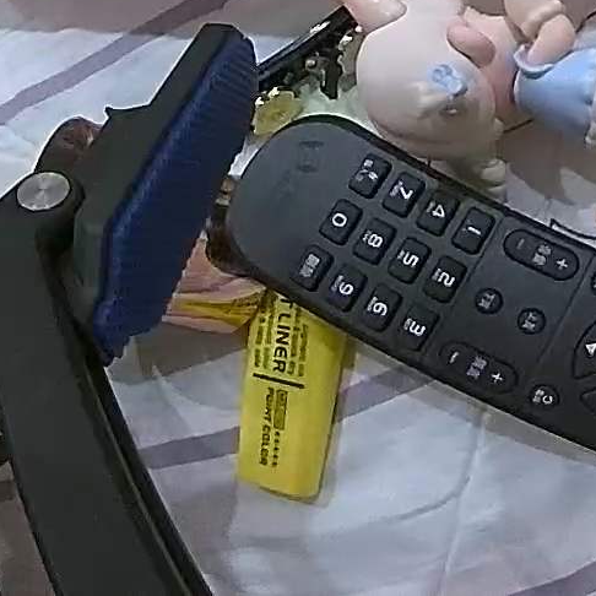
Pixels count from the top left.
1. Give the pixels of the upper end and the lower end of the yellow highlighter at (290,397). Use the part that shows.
(301,297) and (281,495)
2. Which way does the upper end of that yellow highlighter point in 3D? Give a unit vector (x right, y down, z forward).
x=0.15, y=-0.99, z=-0.04
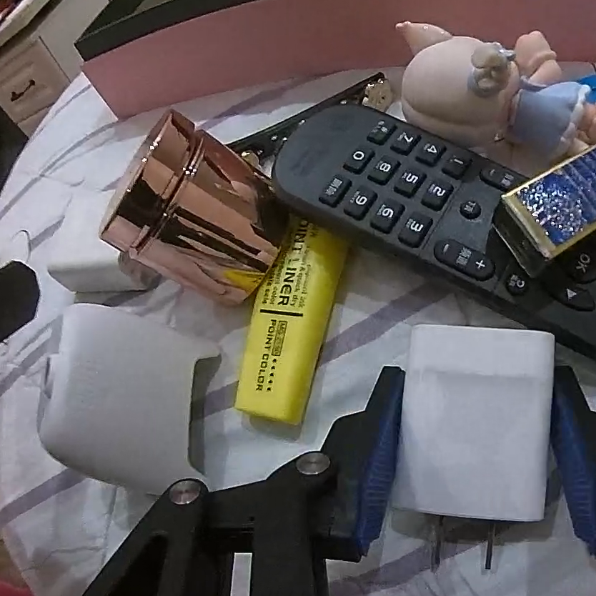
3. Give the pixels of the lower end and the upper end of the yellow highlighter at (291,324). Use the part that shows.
(265,422) and (323,227)
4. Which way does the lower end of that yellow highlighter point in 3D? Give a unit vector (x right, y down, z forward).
x=-0.30, y=0.91, z=-0.29
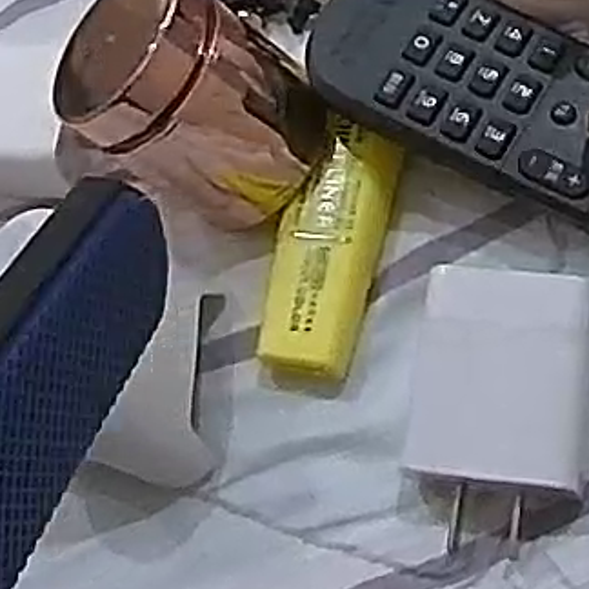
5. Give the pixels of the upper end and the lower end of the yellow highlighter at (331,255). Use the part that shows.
(370,132) and (293,378)
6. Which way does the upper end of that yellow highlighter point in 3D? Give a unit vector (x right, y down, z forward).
x=0.30, y=-0.90, z=0.30
